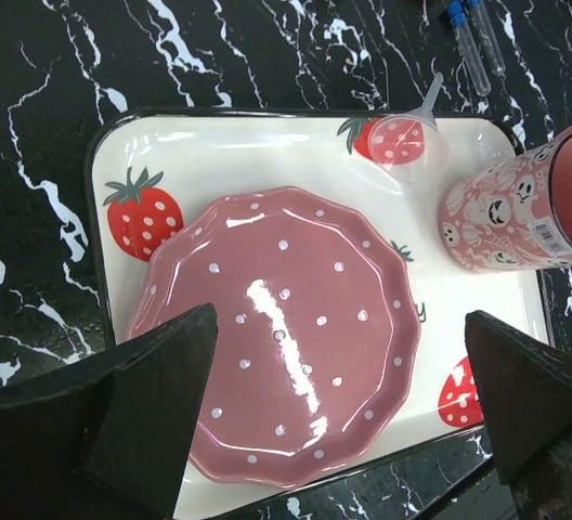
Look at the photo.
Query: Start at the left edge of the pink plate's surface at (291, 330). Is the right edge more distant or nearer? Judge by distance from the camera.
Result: more distant
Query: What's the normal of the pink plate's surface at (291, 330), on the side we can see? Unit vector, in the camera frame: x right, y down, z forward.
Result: [0.26, -0.10, -0.96]
